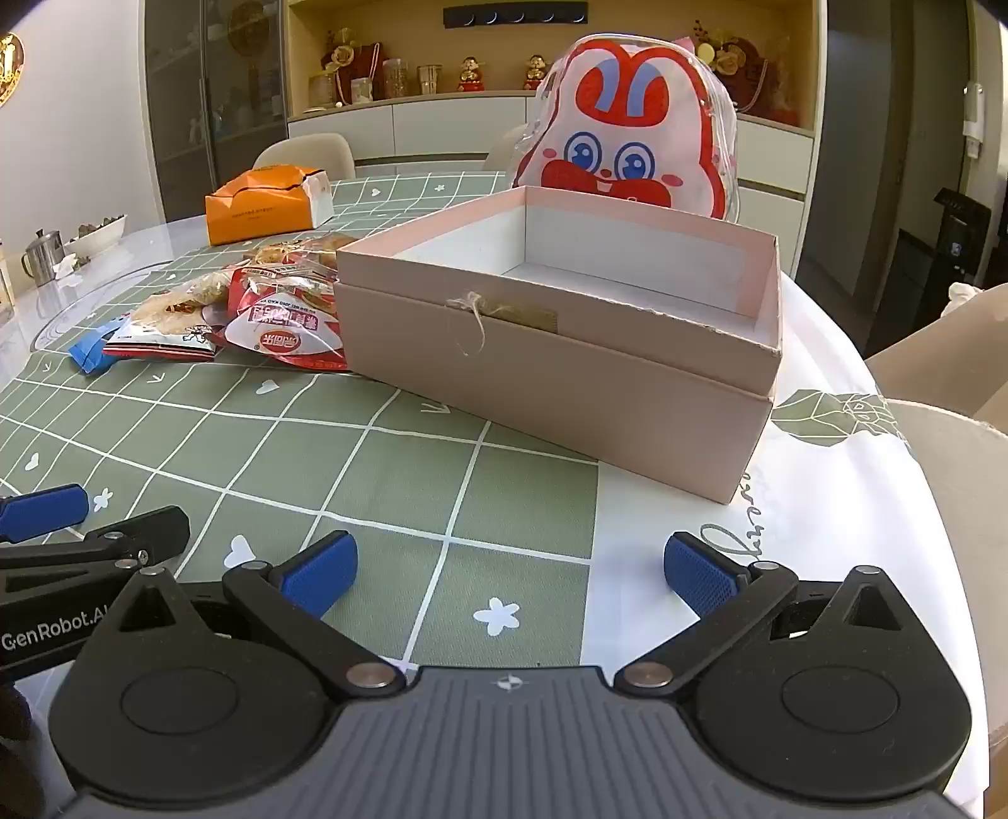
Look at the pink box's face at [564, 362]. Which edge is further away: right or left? left
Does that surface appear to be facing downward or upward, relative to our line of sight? down
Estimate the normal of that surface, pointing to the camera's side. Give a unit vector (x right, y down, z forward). [-0.50, 0.47, -0.73]
